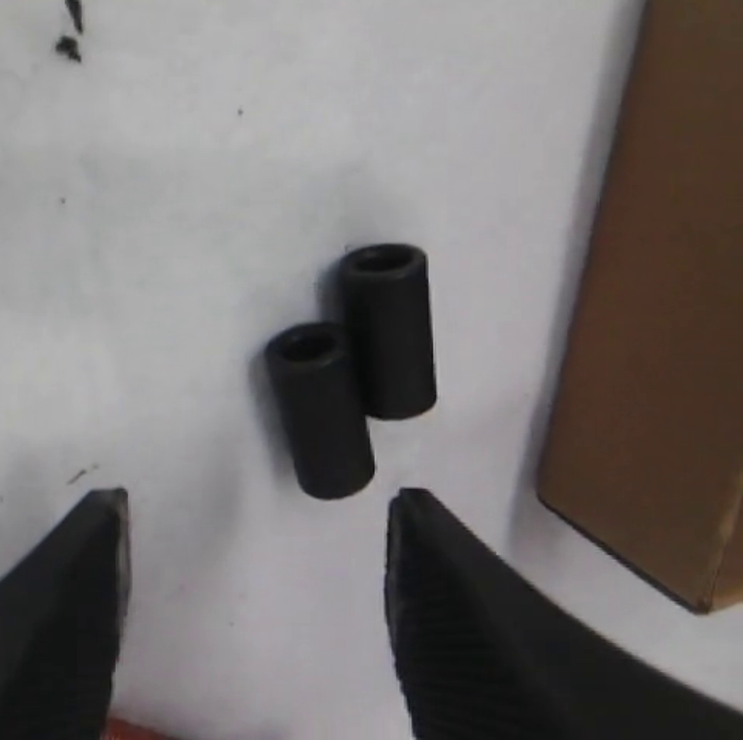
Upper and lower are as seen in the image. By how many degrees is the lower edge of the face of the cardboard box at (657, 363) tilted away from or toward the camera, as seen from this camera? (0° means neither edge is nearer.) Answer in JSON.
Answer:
{"direction": "away", "degrees": 6}
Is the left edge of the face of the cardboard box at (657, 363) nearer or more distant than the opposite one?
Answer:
More distant
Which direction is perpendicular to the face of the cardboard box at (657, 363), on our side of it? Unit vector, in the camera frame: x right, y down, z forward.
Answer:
(-0.92, 0.07, -0.40)
